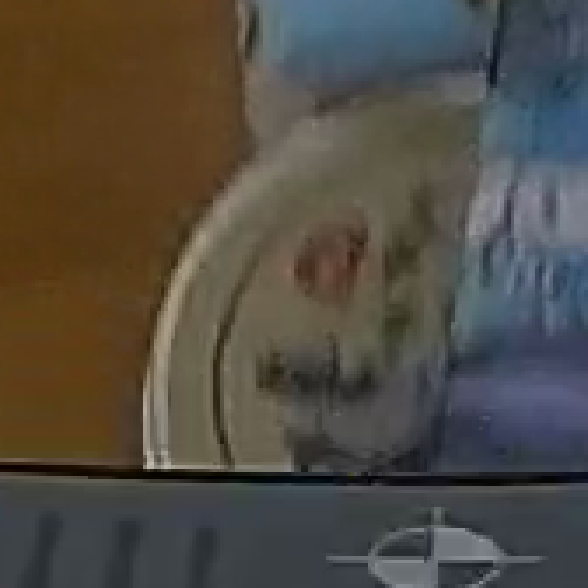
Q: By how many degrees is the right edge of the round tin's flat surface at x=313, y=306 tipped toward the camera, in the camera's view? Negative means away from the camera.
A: 3
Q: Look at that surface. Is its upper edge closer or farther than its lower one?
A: farther
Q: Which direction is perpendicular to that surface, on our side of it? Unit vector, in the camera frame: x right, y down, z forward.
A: (-0.06, -0.36, -0.93)
